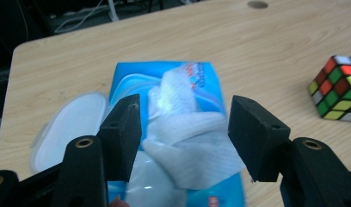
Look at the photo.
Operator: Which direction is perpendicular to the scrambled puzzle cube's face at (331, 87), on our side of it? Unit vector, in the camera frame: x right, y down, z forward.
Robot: [-0.99, -0.09, 0.07]
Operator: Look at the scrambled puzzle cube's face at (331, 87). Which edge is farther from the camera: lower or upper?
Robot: The upper edge.
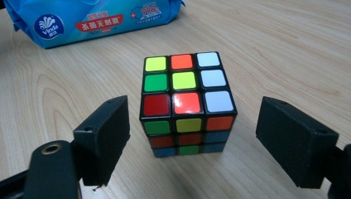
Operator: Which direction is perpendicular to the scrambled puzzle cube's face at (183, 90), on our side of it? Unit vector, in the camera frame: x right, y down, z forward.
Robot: [-0.05, -0.60, -0.80]
